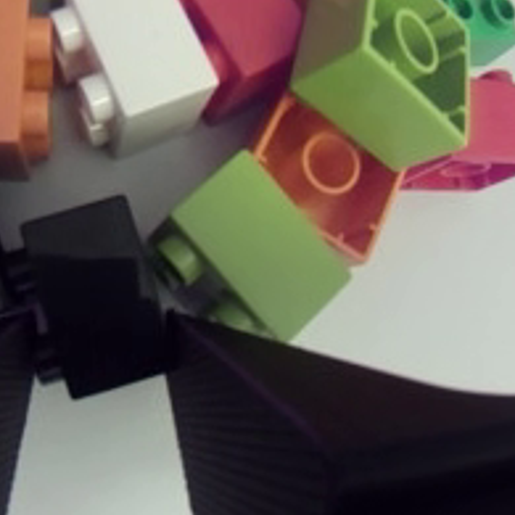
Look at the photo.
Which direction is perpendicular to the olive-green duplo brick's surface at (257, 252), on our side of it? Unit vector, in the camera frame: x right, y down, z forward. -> (0.30, -0.09, -0.95)
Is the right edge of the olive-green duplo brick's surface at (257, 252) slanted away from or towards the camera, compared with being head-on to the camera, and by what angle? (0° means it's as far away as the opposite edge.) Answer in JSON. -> {"direction": "away", "degrees": 17}
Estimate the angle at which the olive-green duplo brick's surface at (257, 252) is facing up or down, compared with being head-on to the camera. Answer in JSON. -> {"direction": "up", "degrees": 6}
